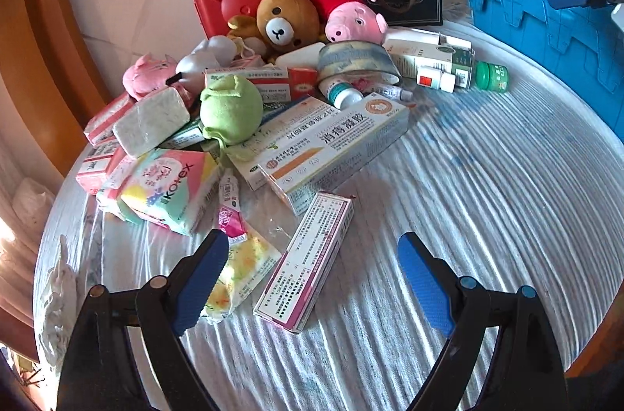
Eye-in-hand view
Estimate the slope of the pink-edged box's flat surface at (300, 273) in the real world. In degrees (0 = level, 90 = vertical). 2°
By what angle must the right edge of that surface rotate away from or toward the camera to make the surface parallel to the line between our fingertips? turn it away from the camera by 12°
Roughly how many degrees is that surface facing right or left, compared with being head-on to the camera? left by 13°
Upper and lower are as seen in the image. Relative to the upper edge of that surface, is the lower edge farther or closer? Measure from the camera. closer
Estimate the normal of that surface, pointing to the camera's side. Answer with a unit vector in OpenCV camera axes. (-0.18, -0.56, -0.80)
